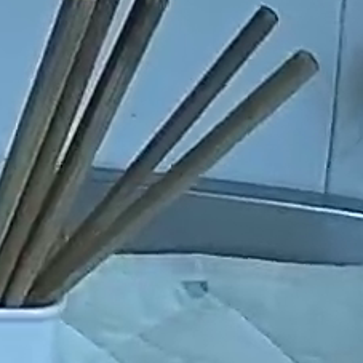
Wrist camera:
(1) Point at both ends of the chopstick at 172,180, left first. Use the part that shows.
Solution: 25,302 and 316,59
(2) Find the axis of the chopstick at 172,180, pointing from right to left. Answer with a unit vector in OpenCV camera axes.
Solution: x=-0.68, y=0.56, z=0.47
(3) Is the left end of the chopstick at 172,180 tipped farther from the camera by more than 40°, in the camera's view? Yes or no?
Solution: no
